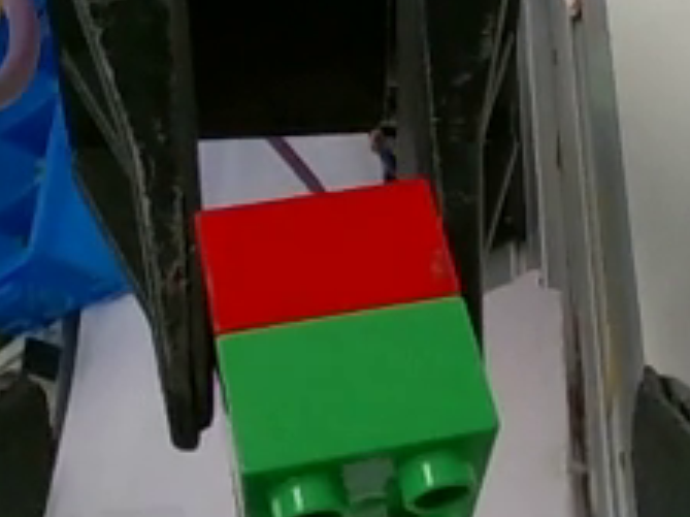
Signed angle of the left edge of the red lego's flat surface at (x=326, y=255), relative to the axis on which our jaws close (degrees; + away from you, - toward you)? -5
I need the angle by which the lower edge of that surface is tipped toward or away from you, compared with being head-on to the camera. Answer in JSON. {"direction": "toward", "degrees": 29}
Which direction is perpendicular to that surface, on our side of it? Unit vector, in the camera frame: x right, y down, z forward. [0.06, -0.48, -0.88]
